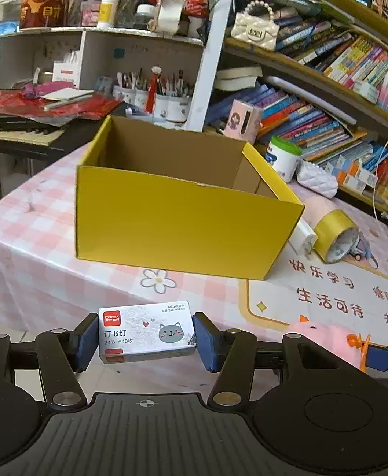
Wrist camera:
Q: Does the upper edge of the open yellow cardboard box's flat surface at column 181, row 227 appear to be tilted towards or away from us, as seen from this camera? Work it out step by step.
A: Normal (right, down, forward): [0.14, 0.63, -0.77]
Result: Towards
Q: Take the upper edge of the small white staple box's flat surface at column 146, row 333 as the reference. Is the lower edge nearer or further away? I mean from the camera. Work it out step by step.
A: Normal (right, down, forward): [0.12, -0.71, -0.70]
Result: Nearer
